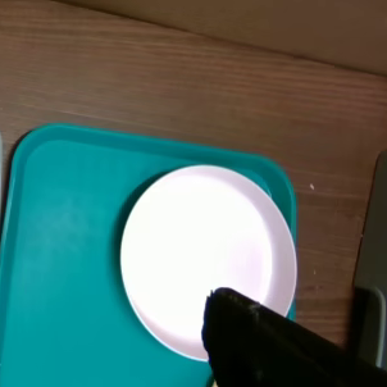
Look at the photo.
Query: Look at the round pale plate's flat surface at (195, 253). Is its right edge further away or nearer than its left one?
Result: further away
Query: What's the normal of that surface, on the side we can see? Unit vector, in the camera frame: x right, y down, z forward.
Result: (0.52, -0.08, -0.85)
